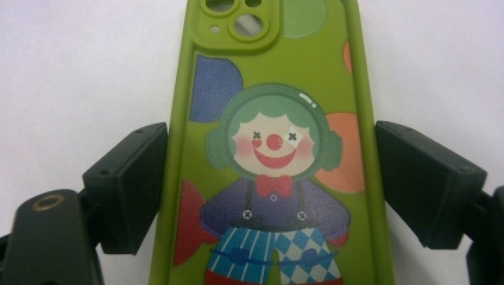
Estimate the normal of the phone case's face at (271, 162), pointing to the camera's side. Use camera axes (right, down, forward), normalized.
[-0.03, -0.31, -0.95]
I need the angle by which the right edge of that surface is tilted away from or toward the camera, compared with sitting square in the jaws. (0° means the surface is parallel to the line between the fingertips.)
2 deg toward the camera
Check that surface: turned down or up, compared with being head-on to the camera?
up
